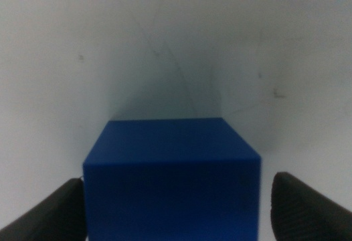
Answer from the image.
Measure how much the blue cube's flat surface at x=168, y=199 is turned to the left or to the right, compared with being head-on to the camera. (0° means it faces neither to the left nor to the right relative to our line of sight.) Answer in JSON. {"direction": "right", "degrees": 4}
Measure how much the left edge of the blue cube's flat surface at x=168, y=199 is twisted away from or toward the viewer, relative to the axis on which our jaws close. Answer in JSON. {"direction": "toward", "degrees": 4}
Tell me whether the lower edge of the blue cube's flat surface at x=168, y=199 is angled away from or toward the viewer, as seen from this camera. away
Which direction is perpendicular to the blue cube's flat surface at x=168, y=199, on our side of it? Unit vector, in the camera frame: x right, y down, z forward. x=0.09, y=0.20, z=-0.98
